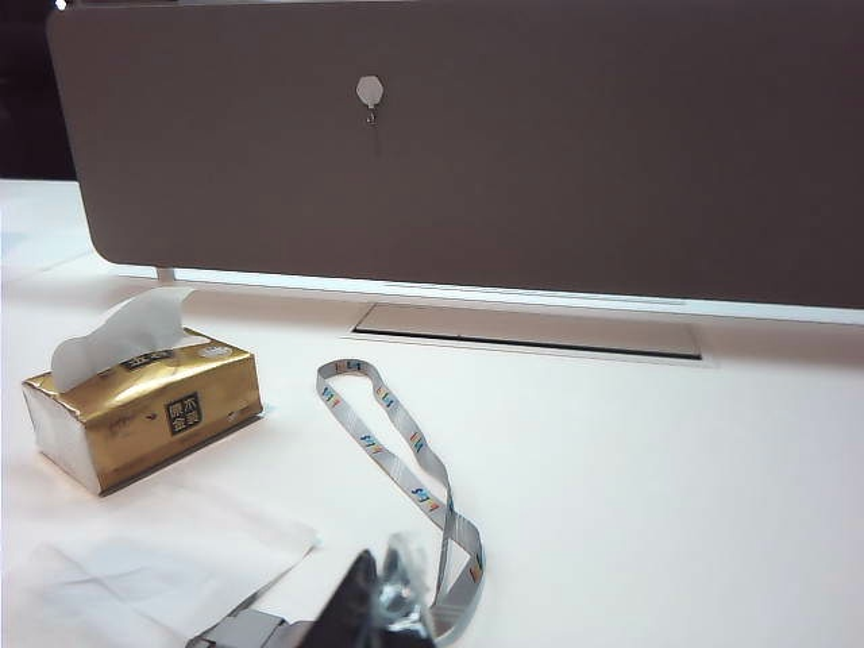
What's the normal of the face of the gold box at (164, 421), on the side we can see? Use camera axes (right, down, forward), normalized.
(0.79, 0.14, -0.60)
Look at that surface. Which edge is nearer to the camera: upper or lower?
upper
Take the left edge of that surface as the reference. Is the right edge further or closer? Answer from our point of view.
further
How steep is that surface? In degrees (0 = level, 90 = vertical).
85 deg
